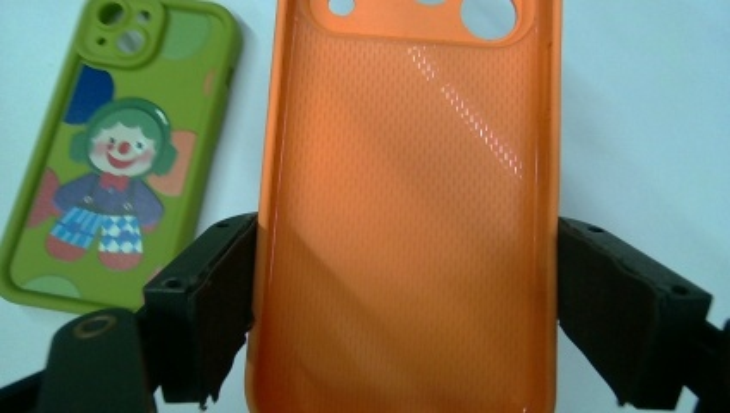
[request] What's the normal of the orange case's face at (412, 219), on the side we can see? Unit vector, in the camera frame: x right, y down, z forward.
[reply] [-0.01, -0.09, -1.00]
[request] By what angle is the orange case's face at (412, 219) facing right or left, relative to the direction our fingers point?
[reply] left by 1°
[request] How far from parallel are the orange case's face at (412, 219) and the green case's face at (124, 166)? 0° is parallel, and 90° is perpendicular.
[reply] 5°
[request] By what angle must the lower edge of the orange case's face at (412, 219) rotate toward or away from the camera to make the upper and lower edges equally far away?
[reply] turn it away from the camera by 3°
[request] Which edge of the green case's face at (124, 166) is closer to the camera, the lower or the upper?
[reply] the lower edge
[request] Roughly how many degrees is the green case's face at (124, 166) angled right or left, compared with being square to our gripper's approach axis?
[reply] left by 2°
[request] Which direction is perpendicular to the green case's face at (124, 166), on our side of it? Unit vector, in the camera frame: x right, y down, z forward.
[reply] [-0.02, -0.18, -0.98]
